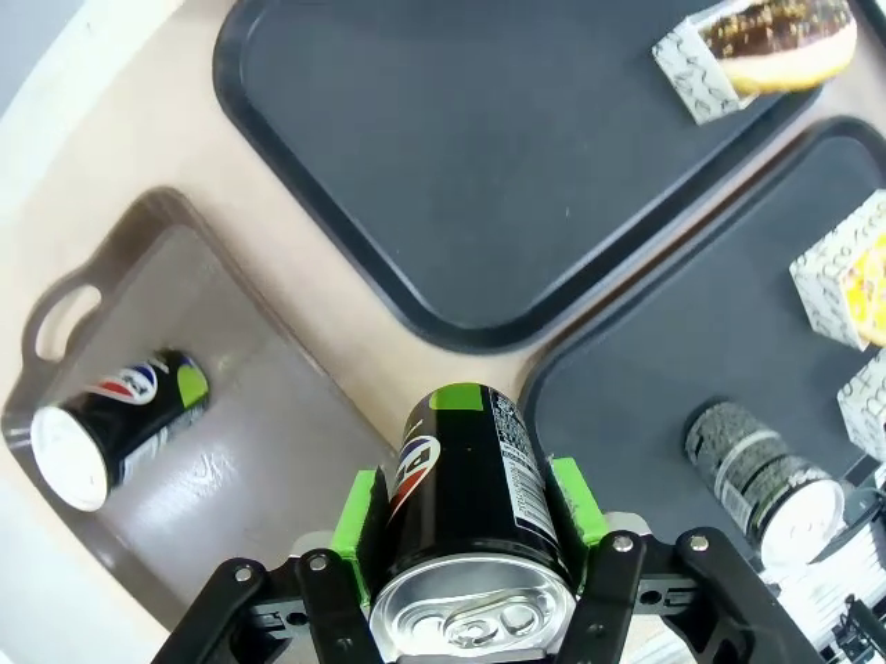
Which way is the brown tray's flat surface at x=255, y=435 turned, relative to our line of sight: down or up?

Down

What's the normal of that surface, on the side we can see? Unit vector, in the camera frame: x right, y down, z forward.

[-0.04, 0.23, -0.97]

